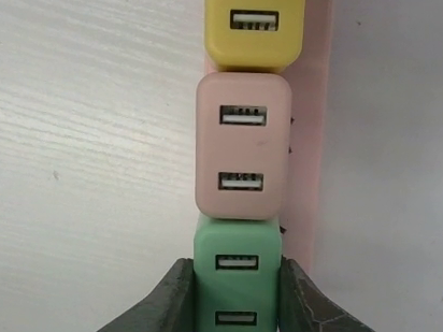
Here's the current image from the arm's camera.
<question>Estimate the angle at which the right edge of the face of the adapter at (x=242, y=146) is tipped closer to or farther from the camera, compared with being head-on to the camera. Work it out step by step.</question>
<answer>Normal (right, down, forward): x=-0.05, y=0.15, z=-0.99
Result: 0°</answer>
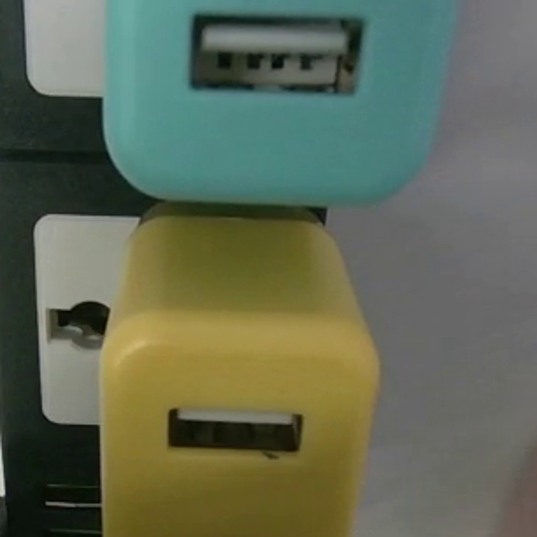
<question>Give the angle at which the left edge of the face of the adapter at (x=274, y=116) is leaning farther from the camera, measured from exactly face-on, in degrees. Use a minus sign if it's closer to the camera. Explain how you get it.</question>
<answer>Normal (right, down, forward): x=0.06, y=0.33, z=-0.94
Result: -4</answer>
